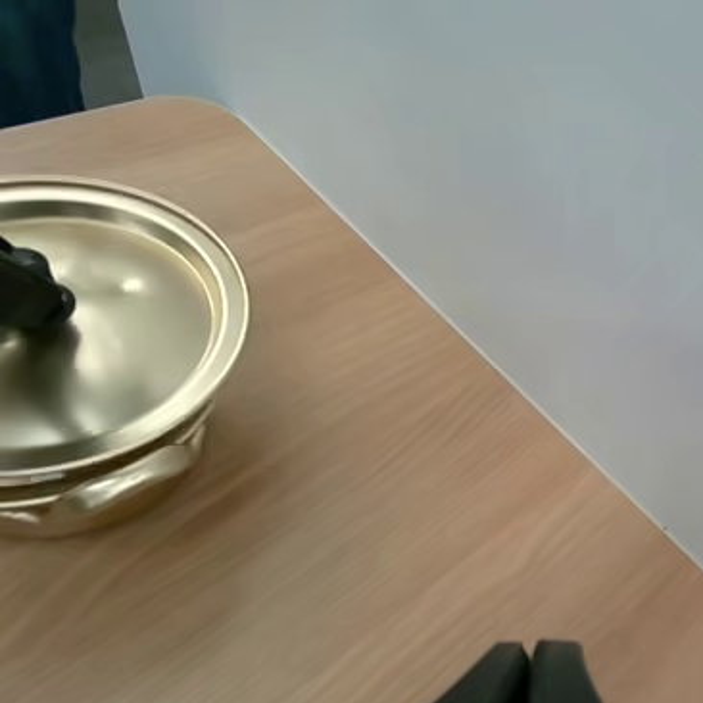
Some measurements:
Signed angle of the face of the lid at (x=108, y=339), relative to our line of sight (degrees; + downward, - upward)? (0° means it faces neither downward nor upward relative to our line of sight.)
-41

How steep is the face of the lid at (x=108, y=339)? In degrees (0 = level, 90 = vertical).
1°

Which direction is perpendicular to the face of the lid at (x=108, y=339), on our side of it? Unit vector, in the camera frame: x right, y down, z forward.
(0.02, -0.64, -0.76)

